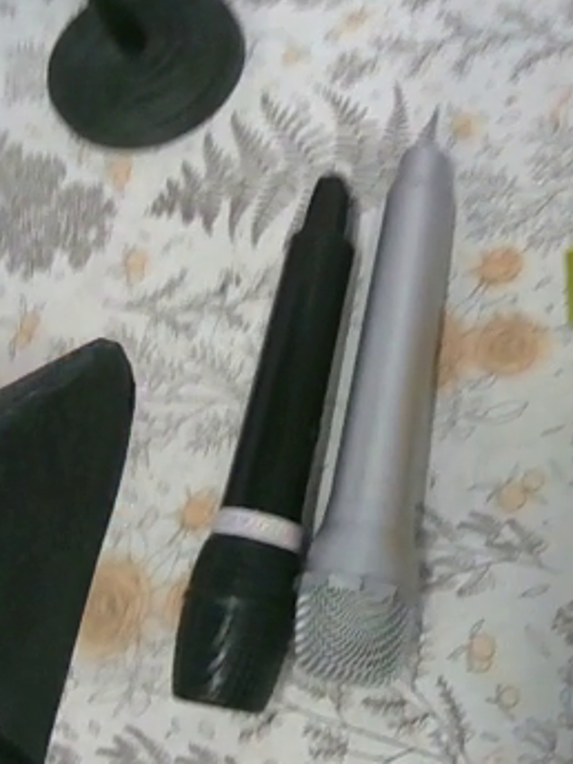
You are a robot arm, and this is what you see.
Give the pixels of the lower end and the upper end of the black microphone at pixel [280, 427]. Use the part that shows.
[219, 707] and [334, 176]
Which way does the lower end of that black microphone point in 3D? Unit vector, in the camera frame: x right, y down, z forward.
(-0.19, 0.91, -0.35)
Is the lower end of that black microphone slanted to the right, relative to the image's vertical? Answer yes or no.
No
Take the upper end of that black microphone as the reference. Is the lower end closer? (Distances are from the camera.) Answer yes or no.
Yes
